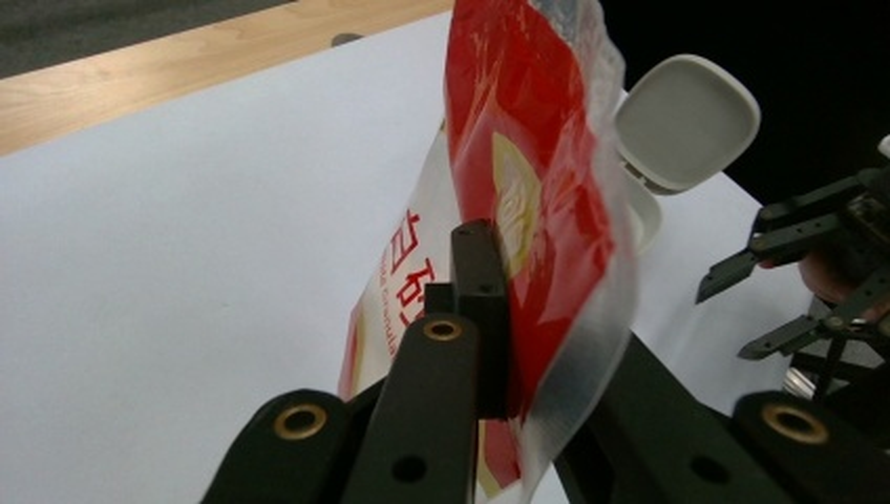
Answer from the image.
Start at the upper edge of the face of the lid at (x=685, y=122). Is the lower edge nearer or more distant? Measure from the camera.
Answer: More distant.
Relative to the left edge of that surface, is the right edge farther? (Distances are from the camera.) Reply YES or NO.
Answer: NO
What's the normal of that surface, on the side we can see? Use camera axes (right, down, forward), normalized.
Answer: [-0.67, 0.50, -0.56]
